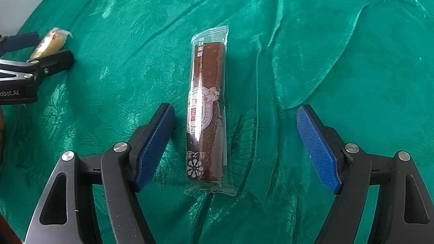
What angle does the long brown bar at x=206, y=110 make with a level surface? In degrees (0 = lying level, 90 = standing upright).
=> 0°
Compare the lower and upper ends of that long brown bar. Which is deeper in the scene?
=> upper
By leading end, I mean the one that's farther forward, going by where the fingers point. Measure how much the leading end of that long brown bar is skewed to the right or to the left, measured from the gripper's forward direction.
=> left by 4°
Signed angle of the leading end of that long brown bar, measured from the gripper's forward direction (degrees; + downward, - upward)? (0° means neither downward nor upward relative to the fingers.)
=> -37
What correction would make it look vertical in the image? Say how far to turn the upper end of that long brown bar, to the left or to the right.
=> turn it left by 1°
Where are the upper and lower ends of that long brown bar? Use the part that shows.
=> x=209, y=24 and x=207, y=195
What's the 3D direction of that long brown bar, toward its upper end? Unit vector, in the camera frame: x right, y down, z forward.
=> x=-0.01, y=-0.94, z=0.33
